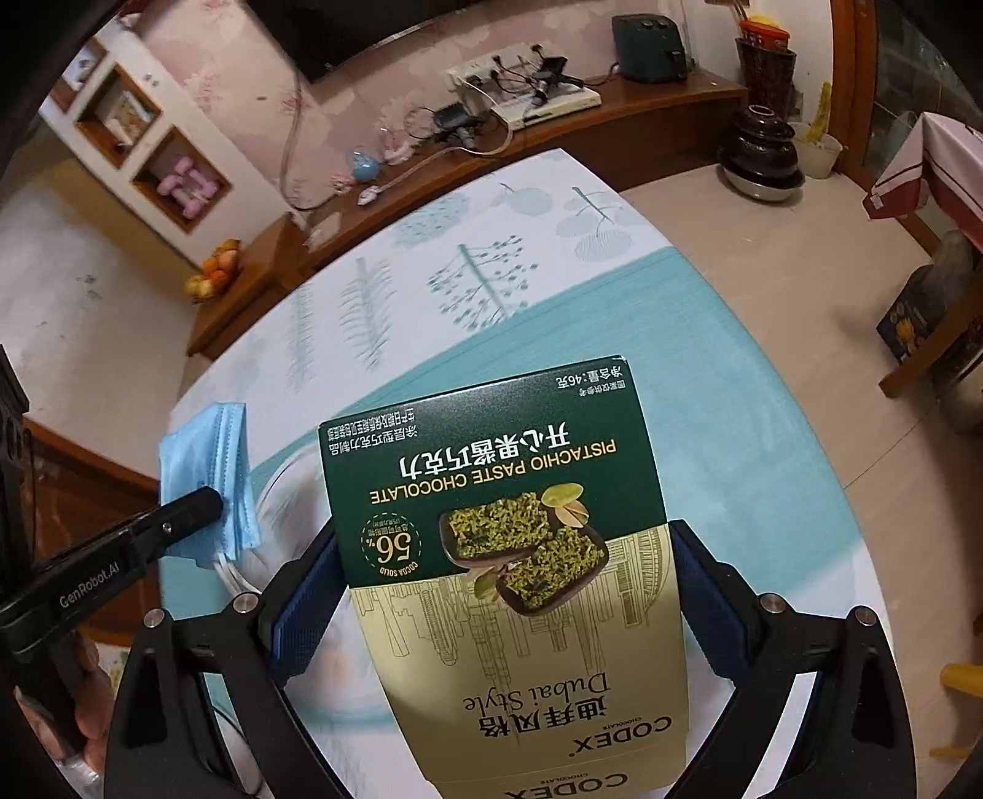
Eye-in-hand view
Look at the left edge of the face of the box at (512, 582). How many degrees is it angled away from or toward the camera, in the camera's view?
0°
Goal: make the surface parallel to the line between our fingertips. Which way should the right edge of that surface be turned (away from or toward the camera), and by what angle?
Turn it away from the camera by 1°
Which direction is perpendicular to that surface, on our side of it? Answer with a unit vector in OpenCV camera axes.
[-0.06, -0.23, -0.97]
